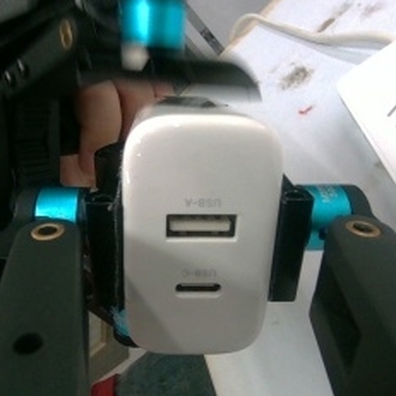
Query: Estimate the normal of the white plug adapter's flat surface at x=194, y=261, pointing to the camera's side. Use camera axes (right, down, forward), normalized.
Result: (0.12, 0.31, -0.94)
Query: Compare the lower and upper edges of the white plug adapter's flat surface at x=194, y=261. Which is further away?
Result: Lower.
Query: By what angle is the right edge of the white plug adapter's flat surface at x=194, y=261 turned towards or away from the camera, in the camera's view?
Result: Away by 7 deg.
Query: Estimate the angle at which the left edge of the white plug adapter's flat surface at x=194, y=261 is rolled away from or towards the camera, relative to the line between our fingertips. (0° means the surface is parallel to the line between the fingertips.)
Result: 0 deg.
